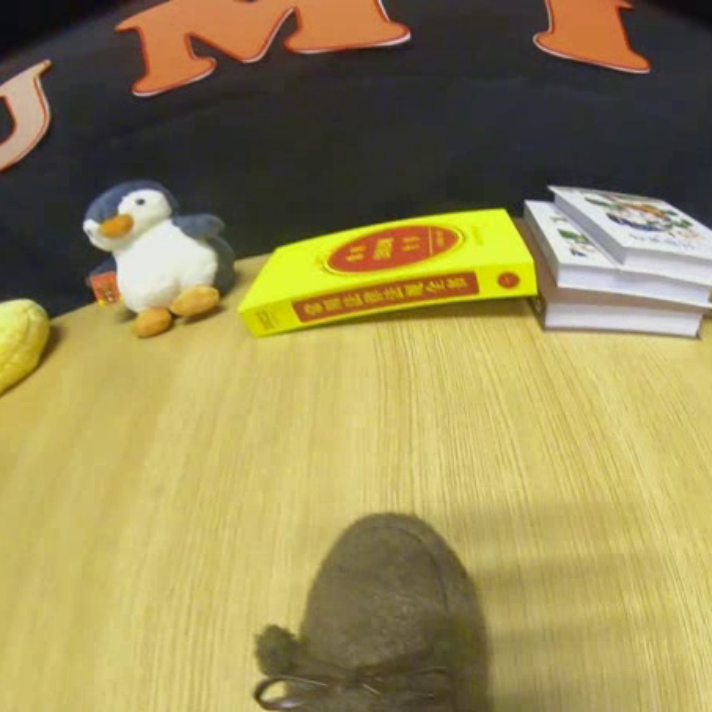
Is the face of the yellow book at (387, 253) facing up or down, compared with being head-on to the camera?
Up.
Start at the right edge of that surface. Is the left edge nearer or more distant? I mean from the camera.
More distant.
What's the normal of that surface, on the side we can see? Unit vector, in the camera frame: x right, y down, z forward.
(-0.31, -0.78, -0.55)
